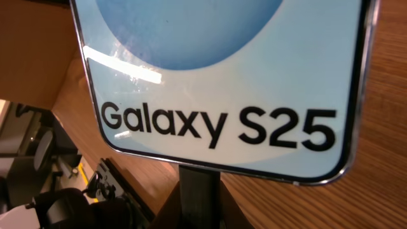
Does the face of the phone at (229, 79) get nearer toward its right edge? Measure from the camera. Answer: yes
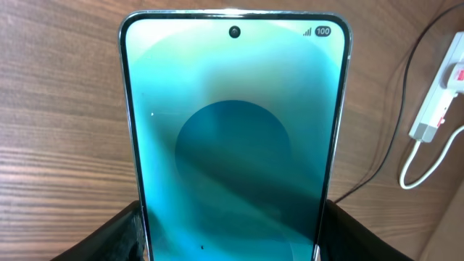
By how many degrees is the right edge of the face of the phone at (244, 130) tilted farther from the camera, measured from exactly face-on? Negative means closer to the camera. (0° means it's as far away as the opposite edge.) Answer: 4
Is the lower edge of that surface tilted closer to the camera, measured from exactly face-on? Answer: no
